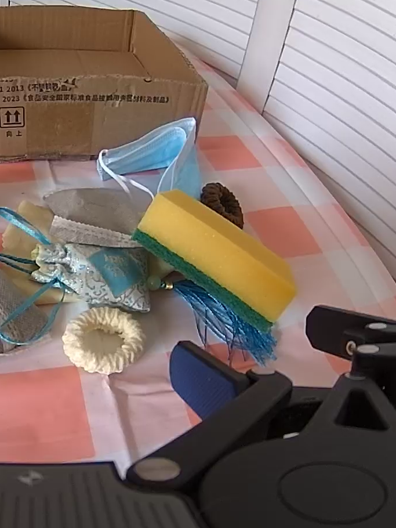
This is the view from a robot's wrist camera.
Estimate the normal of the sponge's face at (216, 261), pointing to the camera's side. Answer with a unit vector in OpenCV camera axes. x=-0.12, y=0.20, z=-0.97
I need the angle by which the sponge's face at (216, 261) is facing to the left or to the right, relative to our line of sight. Left by 4 degrees.
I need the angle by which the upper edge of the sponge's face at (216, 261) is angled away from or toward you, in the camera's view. Toward by 12 degrees.
